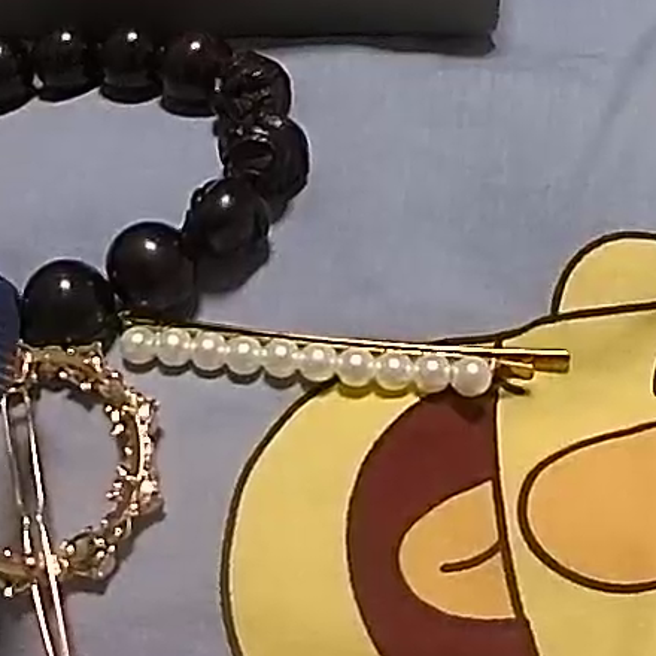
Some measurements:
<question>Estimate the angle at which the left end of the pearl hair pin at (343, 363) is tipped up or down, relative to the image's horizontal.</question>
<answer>up by 4°</answer>
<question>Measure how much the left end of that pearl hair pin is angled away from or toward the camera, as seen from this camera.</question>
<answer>away by 6°</answer>
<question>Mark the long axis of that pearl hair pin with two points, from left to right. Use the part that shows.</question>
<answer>(119, 339) and (568, 374)</answer>
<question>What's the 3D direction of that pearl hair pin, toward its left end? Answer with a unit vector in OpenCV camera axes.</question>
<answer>(-0.99, -0.08, 0.11)</answer>
